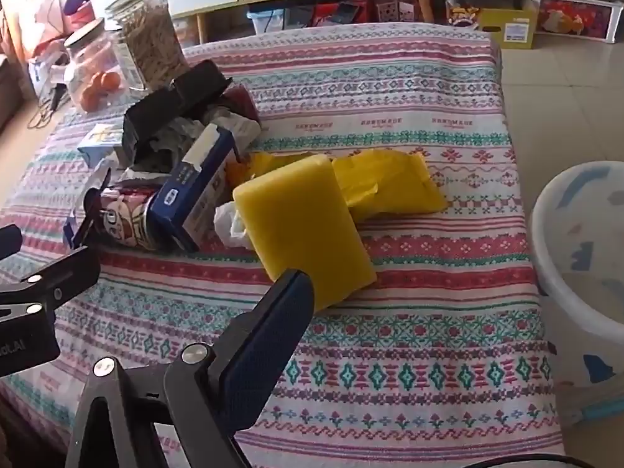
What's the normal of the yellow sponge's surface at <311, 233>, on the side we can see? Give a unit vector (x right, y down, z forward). x=0.16, y=0.31, z=-0.94
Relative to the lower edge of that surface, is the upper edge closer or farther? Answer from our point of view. closer
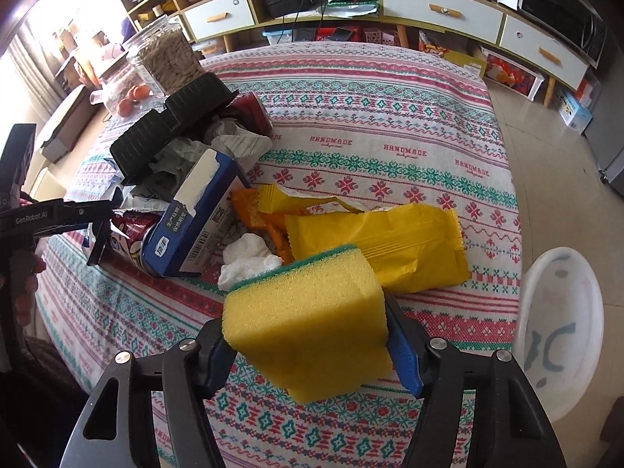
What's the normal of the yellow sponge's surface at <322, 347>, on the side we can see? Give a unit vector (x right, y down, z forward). x=0.15, y=0.49, z=-0.86
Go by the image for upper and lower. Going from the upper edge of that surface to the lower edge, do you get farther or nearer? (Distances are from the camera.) farther
